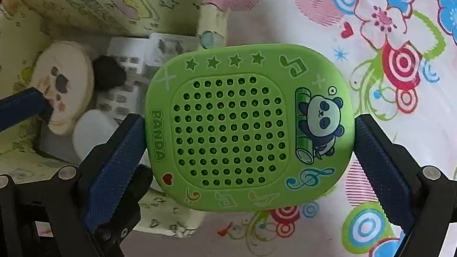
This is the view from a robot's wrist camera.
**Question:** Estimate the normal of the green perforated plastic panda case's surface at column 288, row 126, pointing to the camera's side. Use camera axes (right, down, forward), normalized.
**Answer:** [-0.10, 0.10, -0.99]

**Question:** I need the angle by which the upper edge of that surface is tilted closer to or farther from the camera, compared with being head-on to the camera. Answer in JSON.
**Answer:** {"direction": "closer", "degrees": 5}

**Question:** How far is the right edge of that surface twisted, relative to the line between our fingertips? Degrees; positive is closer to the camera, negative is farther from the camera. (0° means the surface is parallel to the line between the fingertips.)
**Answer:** 1

